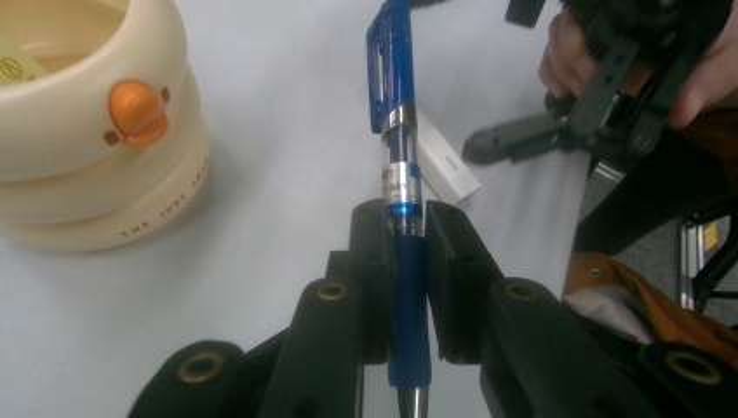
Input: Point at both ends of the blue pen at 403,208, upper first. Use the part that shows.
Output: 386,1 and 419,417
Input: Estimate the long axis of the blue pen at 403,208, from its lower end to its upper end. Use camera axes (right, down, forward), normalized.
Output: (-0.05, -0.96, 0.28)
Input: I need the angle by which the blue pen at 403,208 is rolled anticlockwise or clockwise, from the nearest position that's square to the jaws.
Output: anticlockwise by 4°
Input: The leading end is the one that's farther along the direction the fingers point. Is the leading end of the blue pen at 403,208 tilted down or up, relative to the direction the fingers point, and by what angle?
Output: up by 56°
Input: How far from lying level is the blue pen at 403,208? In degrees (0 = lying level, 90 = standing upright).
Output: 8°
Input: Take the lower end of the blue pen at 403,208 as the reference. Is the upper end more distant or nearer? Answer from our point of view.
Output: more distant
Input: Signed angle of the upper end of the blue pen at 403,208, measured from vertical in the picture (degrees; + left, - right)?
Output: 5
